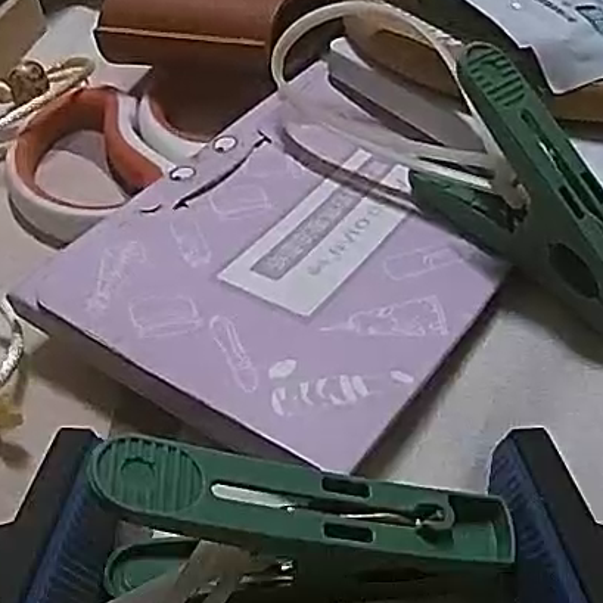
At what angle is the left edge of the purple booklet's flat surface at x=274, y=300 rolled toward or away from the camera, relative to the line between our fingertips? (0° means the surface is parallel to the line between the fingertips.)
1° away
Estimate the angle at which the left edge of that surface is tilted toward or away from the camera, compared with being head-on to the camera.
3° away
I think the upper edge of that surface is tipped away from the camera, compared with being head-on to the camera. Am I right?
yes
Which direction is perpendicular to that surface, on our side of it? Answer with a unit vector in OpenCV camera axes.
[-0.01, -0.74, -0.67]
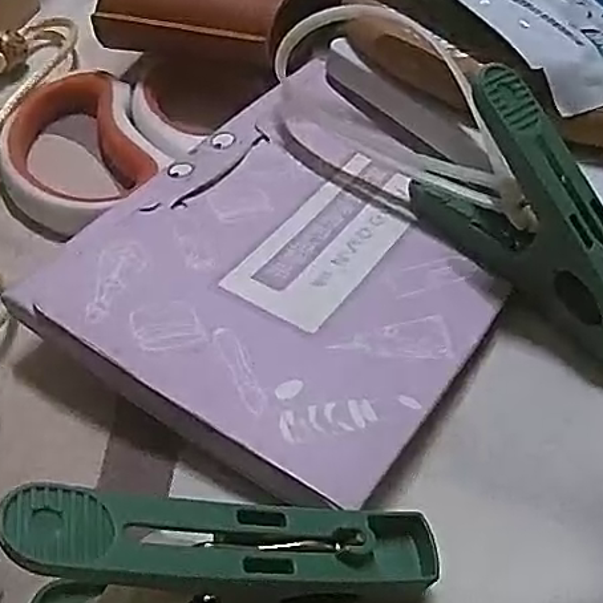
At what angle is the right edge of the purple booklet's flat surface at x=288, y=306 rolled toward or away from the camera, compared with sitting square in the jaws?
5° away
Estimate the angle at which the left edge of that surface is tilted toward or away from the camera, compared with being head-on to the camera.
5° toward
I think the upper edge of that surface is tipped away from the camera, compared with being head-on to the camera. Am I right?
yes
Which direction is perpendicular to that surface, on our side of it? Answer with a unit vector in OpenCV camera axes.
[0.07, -0.70, -0.71]
